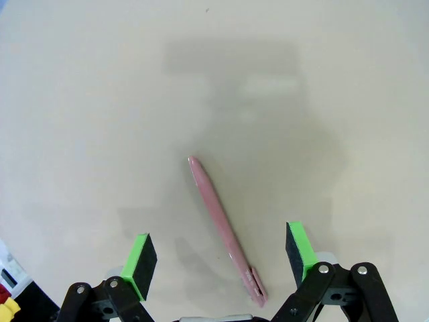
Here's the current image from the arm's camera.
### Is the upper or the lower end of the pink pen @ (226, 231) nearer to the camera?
Upper

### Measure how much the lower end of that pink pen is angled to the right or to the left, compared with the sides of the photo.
Right by 26 degrees

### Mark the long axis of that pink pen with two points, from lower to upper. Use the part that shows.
(264, 305) and (190, 155)

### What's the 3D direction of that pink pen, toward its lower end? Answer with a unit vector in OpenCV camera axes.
[0.40, 0.89, 0.21]

